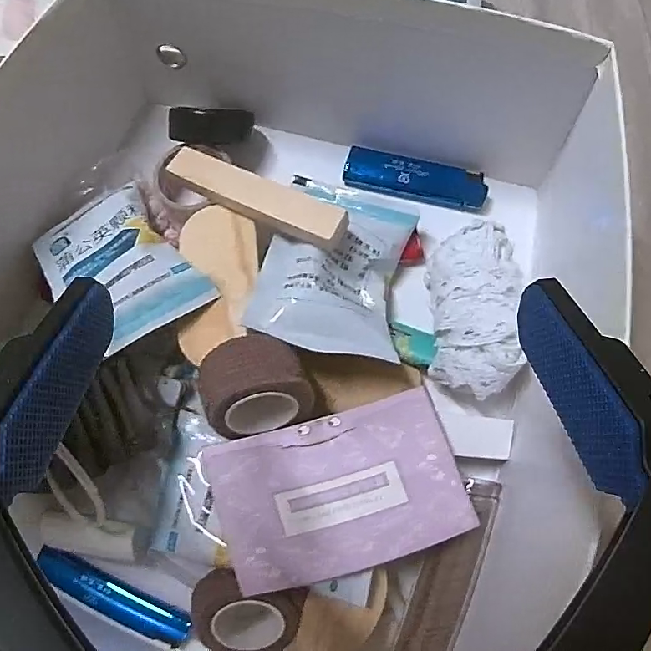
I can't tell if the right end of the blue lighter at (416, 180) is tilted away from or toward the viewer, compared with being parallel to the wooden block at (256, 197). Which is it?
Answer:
Away.
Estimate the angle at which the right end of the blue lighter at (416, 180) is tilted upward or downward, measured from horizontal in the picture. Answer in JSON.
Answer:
{"direction": "down", "degrees": 13}
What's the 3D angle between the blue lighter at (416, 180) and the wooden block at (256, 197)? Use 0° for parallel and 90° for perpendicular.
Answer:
13 deg.
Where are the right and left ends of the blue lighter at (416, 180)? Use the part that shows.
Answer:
(487, 196) and (345, 164)
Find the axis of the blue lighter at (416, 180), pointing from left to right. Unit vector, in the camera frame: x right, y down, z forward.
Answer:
[0.95, 0.28, -0.13]
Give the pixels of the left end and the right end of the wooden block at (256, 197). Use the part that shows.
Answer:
(169, 157) and (344, 235)
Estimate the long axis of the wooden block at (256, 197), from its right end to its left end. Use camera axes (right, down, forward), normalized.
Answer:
[-0.86, -0.43, 0.27]
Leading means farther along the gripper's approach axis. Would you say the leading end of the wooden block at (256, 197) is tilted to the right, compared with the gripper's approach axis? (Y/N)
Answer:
N
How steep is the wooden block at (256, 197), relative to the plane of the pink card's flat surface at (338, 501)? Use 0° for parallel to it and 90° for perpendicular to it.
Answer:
3 deg.
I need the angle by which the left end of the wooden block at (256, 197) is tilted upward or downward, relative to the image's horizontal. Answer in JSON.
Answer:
{"direction": "up", "degrees": 24}
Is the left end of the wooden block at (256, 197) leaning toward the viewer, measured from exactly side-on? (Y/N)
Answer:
N
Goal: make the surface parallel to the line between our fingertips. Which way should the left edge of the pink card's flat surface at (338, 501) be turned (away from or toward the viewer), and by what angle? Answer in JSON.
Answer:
{"turn": "toward", "degrees": 4}
